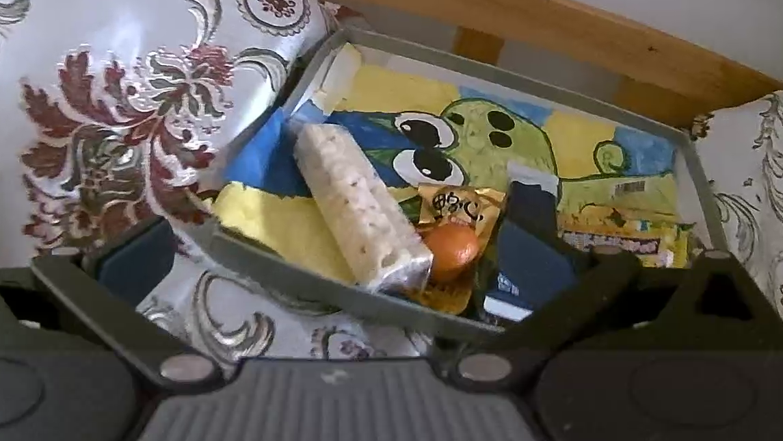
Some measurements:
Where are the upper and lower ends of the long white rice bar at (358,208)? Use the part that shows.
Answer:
(305,122) and (413,294)
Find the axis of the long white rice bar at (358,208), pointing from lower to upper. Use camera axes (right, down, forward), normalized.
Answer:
(-0.47, -0.70, 0.53)
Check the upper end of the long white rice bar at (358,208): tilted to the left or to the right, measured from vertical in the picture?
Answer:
Left
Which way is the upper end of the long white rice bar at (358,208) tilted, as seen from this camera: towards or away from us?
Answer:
Away
